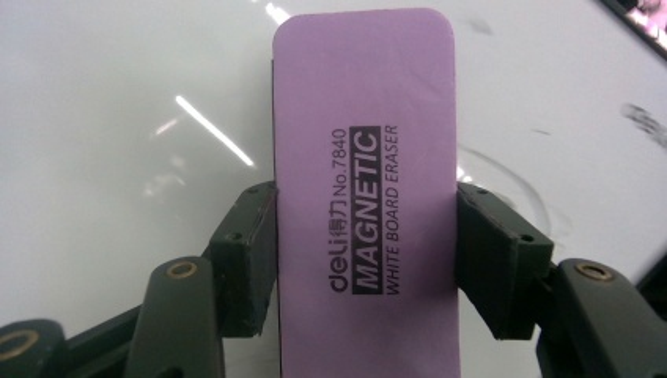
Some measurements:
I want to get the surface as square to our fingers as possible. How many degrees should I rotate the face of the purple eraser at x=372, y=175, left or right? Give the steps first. Normal (right, down, forward): (-0.07, 0.06, -1.00)
Fingers: (-0.01, -0.31, 0.95)
Result: Turn it right by 5 degrees
